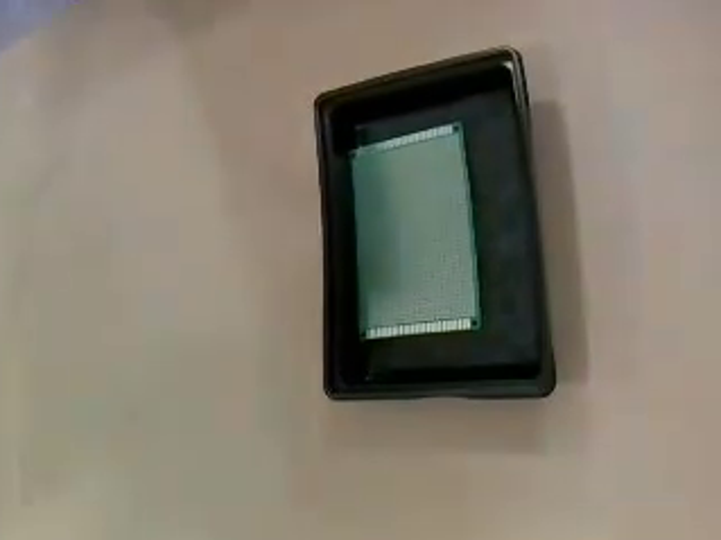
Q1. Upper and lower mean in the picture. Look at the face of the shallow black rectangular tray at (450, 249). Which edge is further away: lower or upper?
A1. Upper

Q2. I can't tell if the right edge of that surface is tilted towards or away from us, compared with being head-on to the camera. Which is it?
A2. Towards

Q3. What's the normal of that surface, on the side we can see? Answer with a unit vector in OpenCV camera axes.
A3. (-0.48, -0.23, -0.84)

